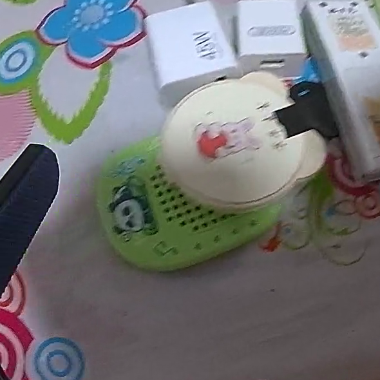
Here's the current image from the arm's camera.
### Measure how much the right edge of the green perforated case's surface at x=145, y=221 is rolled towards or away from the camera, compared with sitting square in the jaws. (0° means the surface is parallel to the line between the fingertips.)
4 degrees towards the camera.

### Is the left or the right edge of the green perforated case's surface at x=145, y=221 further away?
The left edge.

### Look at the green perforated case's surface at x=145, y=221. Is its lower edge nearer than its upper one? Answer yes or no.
Yes.

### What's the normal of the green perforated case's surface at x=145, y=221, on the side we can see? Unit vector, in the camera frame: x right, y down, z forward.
[-0.11, -0.35, -0.93]

